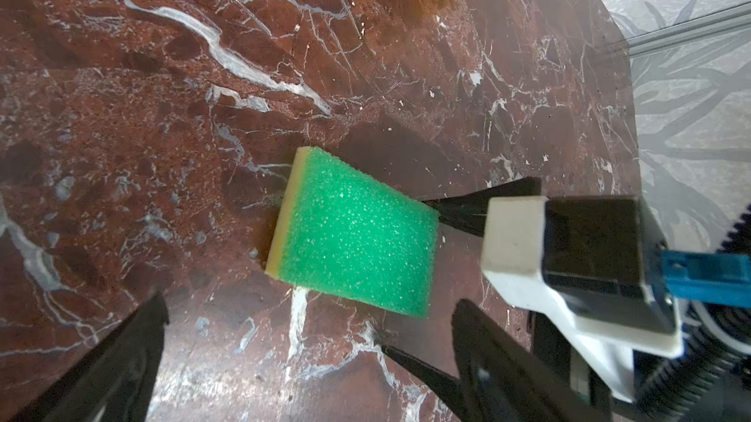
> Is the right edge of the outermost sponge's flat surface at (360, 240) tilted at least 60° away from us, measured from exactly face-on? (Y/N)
N
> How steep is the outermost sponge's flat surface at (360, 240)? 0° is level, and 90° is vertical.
3°
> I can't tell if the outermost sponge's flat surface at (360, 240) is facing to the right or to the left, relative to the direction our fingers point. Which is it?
Right
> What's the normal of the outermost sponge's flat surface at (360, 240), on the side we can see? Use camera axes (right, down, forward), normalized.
[0.68, 0.05, -0.73]
